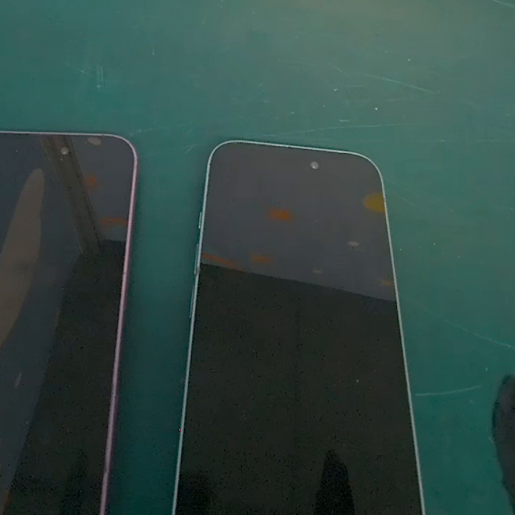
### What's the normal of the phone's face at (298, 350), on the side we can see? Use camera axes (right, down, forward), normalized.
(0.15, -0.38, -0.91)

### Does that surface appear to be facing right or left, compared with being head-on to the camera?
Right

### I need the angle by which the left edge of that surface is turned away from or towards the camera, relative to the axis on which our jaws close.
7° towards

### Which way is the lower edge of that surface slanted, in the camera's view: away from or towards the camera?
Towards

